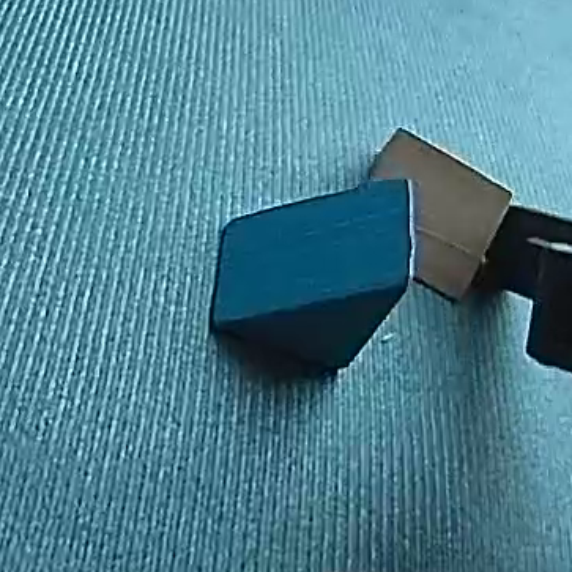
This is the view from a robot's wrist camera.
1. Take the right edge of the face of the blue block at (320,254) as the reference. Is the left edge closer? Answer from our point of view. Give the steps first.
Normal (right, down, forward): (-0.38, -0.66, -0.65)
Result: nope
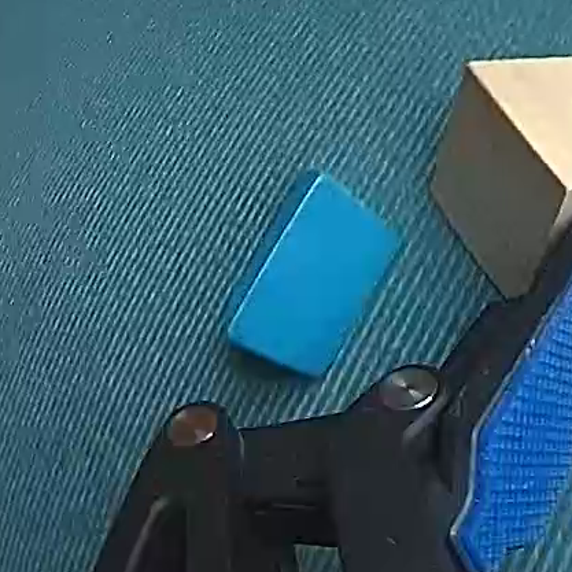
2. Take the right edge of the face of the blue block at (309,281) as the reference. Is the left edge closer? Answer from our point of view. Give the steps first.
Normal (right, down, forward): (0.59, 0.47, -0.65)
Result: yep
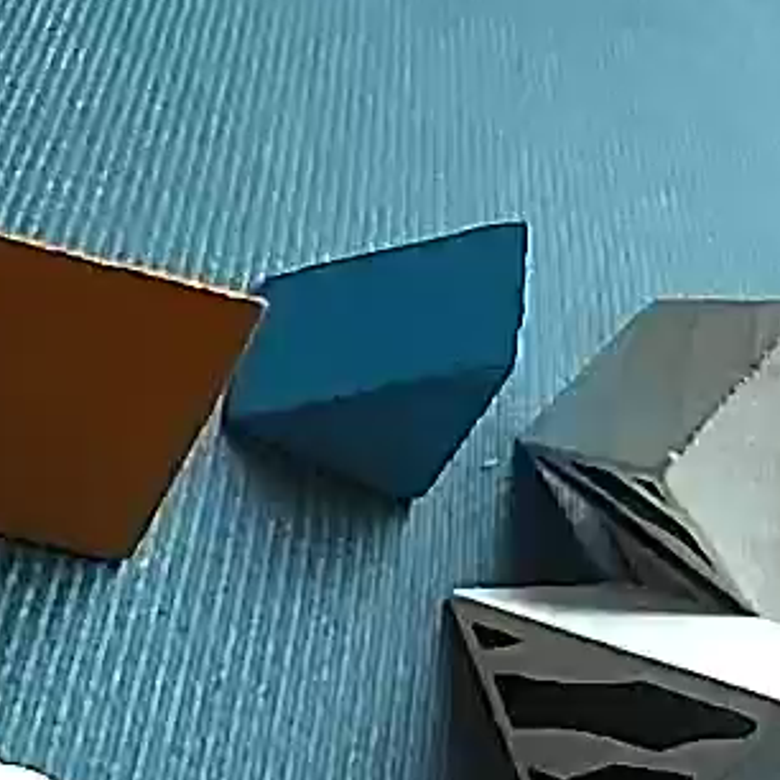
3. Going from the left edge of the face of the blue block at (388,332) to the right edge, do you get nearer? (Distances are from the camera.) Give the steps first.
Normal (right, down, forward): (-0.34, -0.73, -0.59)
Result: yep
